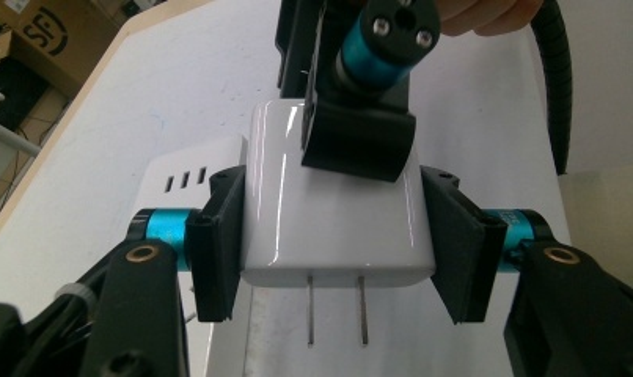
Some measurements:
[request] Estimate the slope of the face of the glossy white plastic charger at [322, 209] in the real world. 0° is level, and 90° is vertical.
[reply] 27 degrees
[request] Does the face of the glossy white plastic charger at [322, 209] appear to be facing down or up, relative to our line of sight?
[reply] up
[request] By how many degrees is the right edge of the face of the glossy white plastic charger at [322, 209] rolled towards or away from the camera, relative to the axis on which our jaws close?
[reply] 0 degrees
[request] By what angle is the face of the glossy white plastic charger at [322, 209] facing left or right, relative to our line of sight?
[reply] 4 degrees right
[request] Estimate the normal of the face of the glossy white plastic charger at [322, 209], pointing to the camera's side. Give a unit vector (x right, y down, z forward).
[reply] x=0.04, y=-0.41, z=-0.91
